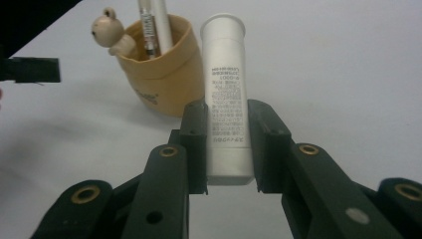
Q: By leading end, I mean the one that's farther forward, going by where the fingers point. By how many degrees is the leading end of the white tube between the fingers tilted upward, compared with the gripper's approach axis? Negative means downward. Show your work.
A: Ends: upper (222, 14); lower (230, 184)
Axis, lower to upper (right, down, forward): (-0.01, -0.89, 0.45)
Fingers: (-0.01, -0.31, 0.95)
Result: 45
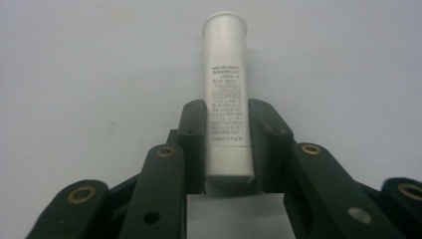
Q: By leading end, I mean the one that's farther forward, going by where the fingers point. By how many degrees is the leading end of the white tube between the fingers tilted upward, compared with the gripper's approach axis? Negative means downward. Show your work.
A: Ends: upper (222, 12); lower (230, 184)
Axis, lower to upper (right, down, forward): (-0.02, -0.95, 0.30)
Fingers: (-0.01, -0.31, 0.95)
Result: 54
